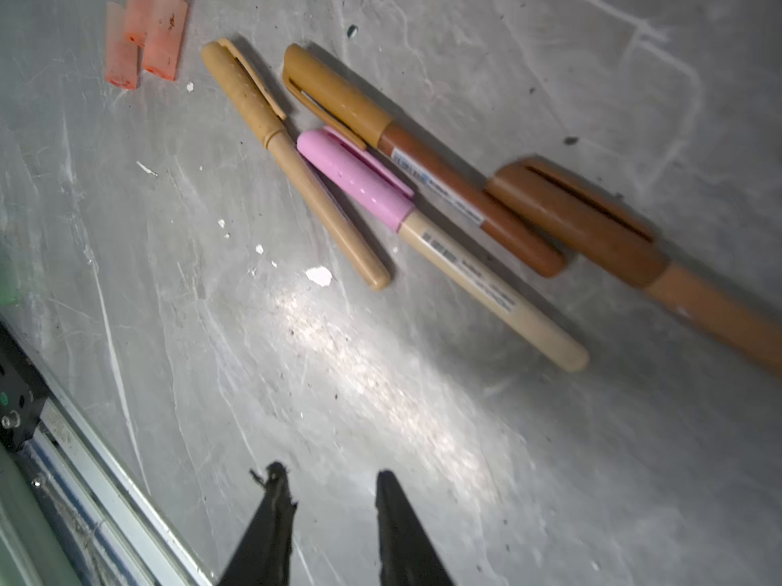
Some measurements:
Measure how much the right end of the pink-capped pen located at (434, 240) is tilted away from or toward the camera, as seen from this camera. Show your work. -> Ends: right (581, 370); left (305, 126)
Axis, left to right (right, down, forward): x=0.73, y=0.68, z=-0.09
Result: 7° toward the camera
